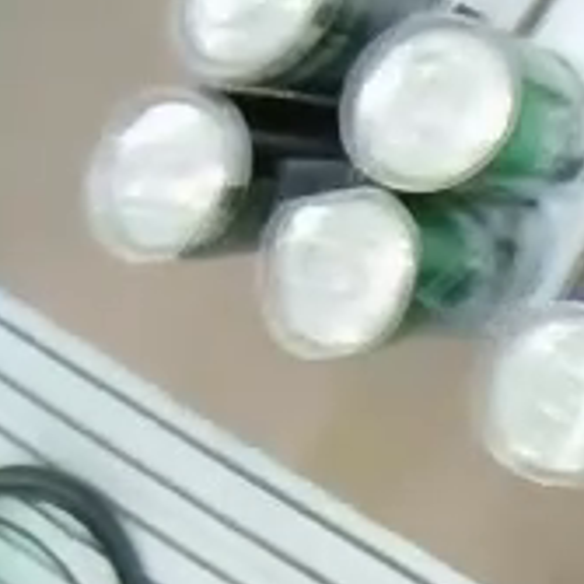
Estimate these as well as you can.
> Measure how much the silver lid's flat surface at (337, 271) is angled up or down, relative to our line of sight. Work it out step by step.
Normal (right, down, forward): x=-0.45, y=0.06, z=-0.89
Result: down by 3 degrees
